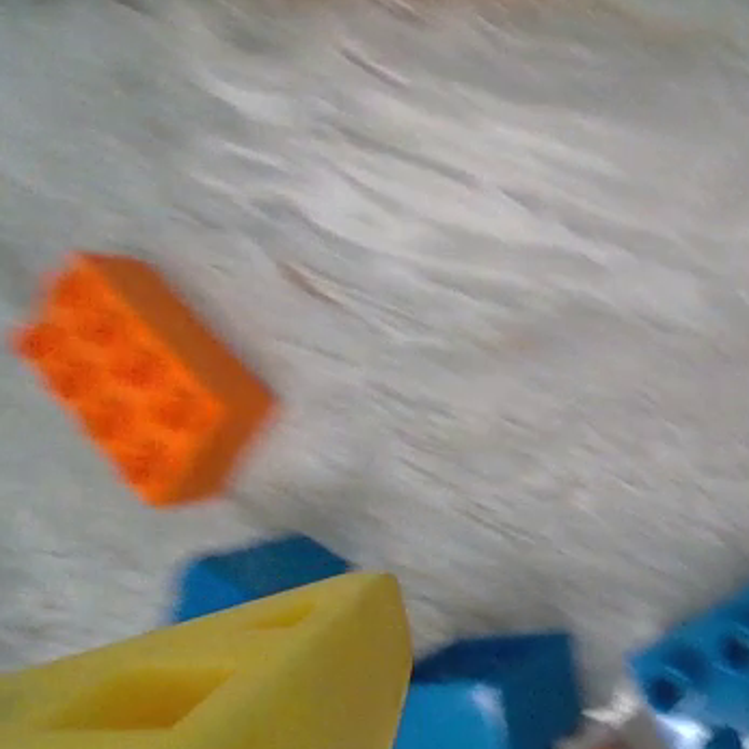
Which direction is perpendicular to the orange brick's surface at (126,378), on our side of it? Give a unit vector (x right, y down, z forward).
[-0.61, -0.01, -0.79]
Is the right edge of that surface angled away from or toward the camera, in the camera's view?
Toward.
